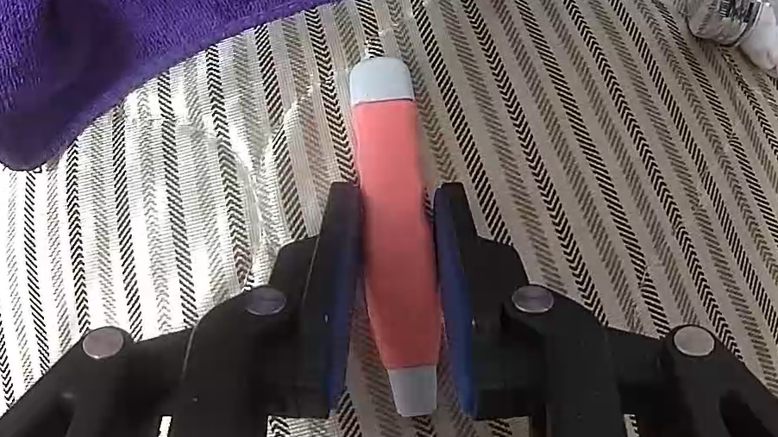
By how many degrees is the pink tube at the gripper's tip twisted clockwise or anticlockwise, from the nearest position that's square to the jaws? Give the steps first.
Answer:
Ends: upper x=379, y=58; lower x=413, y=416
Axis, lower to upper (right, down, forward): x=-0.09, y=-0.98, z=0.19
Fingers: x=0.00, y=-0.53, z=0.85
Result: anticlockwise by 7 degrees
